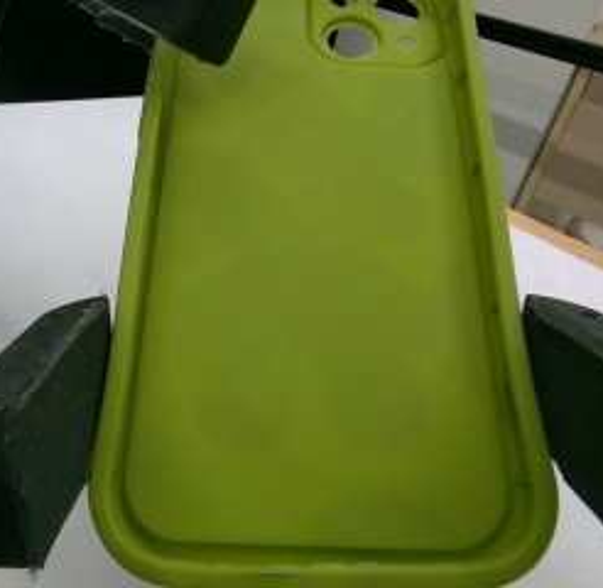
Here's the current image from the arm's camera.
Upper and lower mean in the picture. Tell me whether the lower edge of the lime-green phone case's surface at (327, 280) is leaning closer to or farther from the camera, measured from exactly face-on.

closer

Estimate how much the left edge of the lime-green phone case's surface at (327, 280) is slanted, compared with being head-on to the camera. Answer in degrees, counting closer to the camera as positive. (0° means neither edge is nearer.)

6

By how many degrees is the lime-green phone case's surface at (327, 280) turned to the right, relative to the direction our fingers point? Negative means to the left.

0

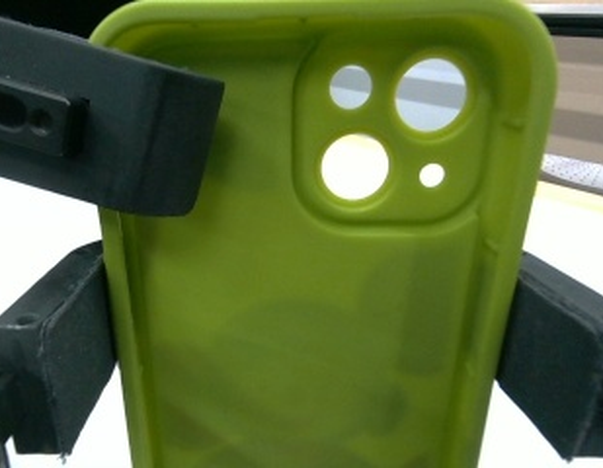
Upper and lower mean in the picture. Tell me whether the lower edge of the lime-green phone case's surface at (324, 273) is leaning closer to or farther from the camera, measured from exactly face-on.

farther

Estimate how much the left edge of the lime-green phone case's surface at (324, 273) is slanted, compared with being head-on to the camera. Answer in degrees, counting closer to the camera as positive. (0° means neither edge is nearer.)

7

